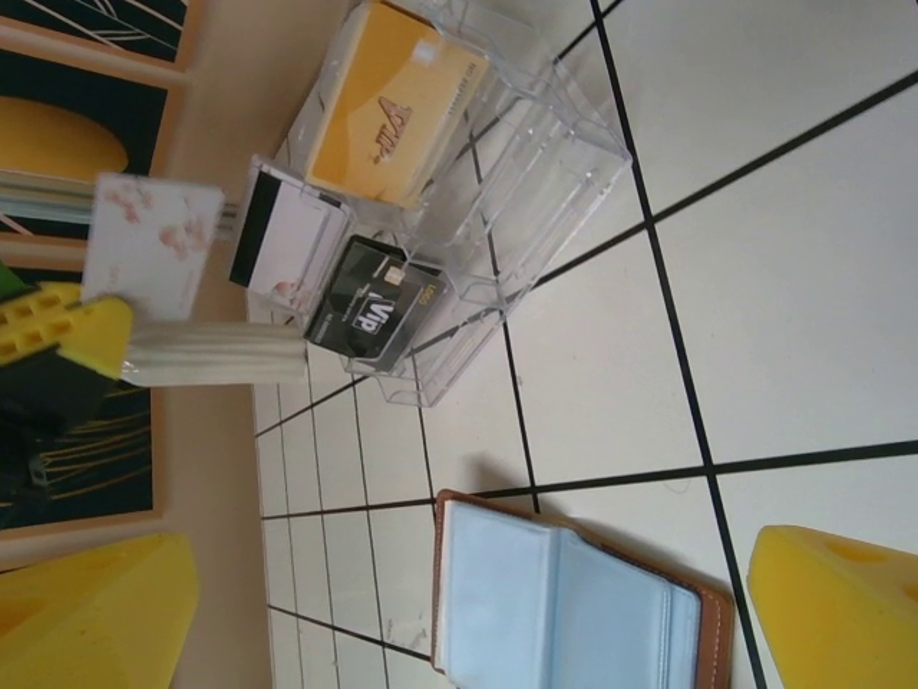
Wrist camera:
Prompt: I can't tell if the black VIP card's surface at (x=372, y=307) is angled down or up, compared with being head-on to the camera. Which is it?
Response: Down.

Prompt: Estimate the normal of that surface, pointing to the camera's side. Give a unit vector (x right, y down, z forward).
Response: [-0.05, 0.70, -0.71]

